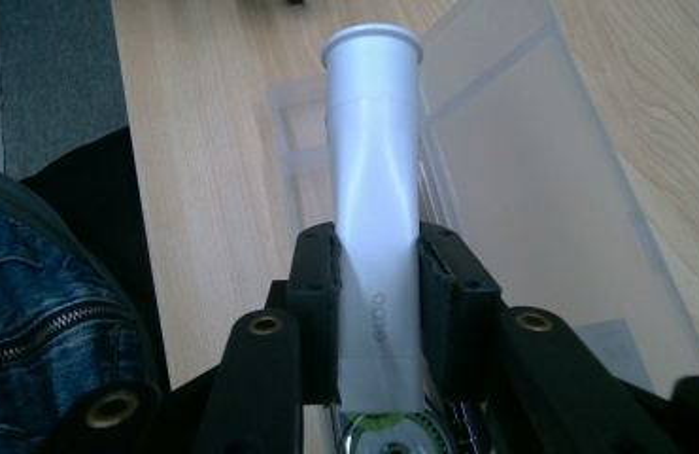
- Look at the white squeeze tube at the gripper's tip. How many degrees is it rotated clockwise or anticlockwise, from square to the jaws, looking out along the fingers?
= 2 deg anticlockwise
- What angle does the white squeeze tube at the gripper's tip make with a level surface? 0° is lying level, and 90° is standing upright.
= 10 deg
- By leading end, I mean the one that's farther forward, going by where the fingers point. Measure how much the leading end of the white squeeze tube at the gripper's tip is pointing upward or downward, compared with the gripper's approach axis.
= 64 deg up
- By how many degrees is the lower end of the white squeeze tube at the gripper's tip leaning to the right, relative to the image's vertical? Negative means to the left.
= 2
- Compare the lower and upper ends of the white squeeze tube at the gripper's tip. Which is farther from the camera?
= upper
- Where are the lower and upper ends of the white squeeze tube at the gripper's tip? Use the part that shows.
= (385, 413) and (369, 24)
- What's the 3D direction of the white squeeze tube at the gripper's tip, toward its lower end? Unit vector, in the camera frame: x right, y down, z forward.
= [0.03, 0.99, -0.14]
